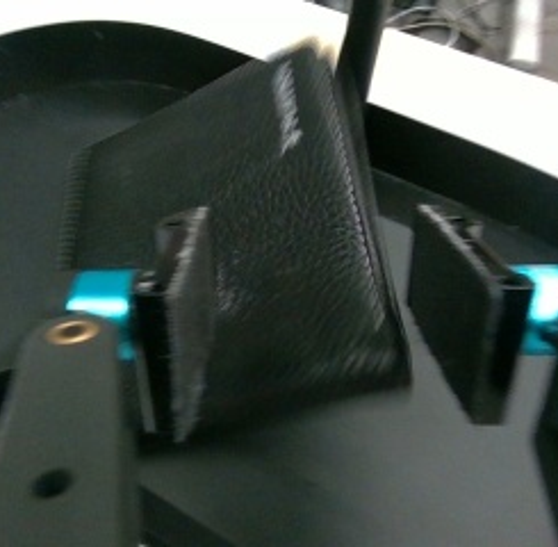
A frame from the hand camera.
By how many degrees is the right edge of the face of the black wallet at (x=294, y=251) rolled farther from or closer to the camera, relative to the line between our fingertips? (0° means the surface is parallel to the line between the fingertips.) Closer by 21 degrees.
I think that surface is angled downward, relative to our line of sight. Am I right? No.
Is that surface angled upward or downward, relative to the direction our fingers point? Up.
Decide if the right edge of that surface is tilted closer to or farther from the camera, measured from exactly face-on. Closer.
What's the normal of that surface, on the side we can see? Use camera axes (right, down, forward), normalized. (-0.34, -0.35, -0.88)
